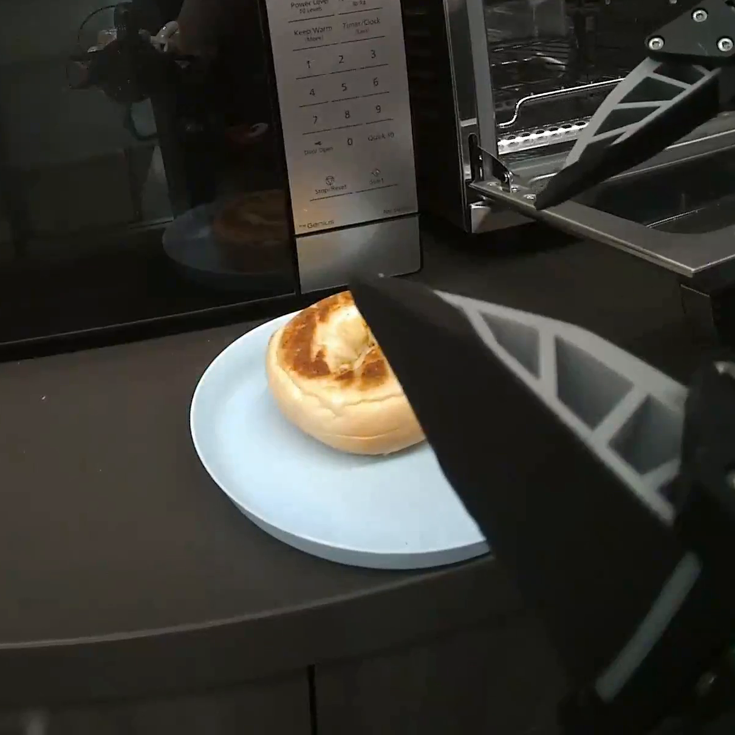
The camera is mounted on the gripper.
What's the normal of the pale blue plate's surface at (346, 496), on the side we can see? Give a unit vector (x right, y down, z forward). x=-0.01, y=-0.82, z=-0.58
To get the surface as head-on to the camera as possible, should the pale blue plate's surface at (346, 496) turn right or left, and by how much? Turn it 1° right.
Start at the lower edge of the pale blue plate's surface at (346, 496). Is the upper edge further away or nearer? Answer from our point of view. Further away.
